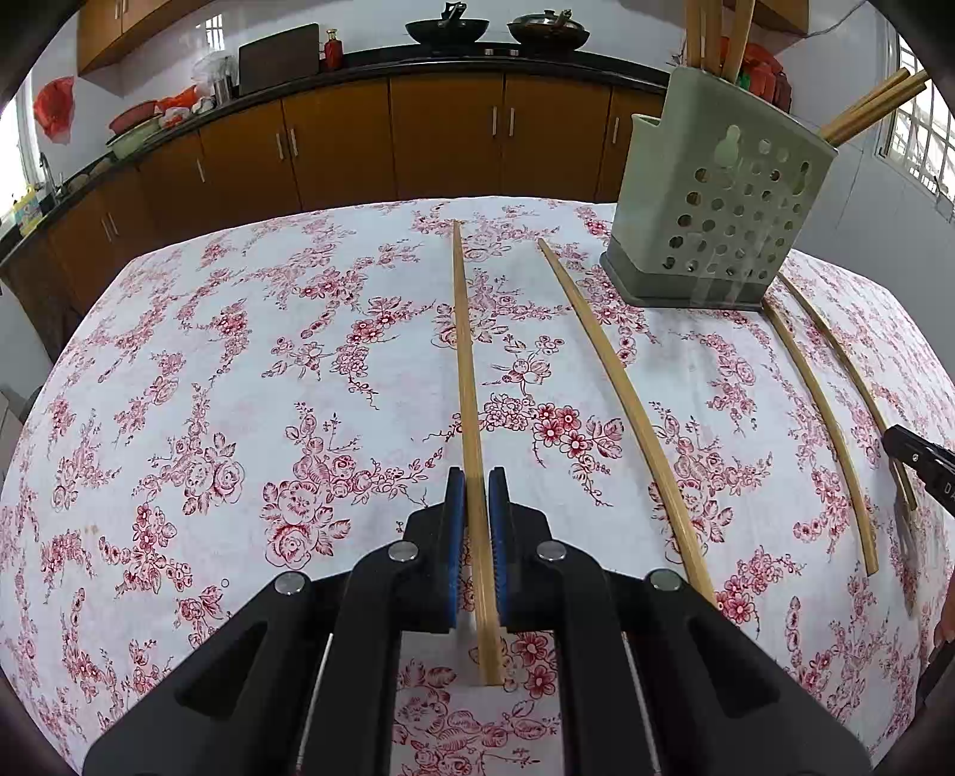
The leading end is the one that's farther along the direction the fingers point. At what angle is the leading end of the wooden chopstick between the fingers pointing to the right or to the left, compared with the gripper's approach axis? 5° to the left
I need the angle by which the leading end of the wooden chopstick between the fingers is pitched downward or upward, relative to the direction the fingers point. 34° upward
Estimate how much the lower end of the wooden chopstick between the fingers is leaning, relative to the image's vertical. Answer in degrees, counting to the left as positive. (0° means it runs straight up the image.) -5
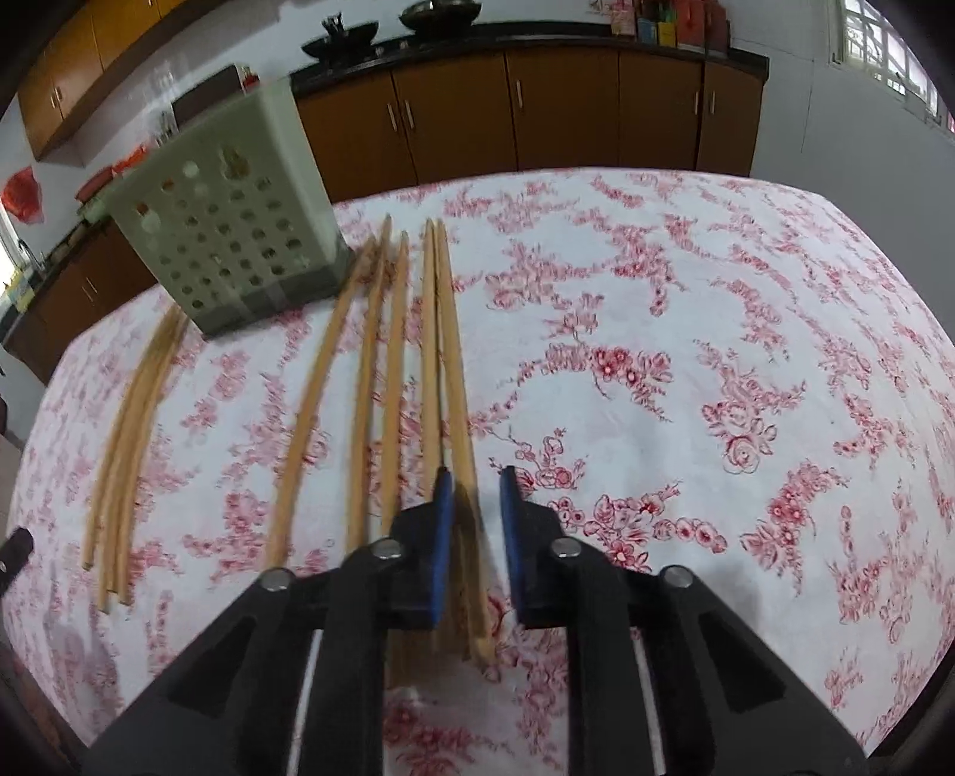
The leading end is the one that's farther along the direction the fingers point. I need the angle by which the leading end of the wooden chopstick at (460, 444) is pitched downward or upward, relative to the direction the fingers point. 40° upward
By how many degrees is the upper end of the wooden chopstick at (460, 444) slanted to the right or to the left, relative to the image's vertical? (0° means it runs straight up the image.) 6° to the left
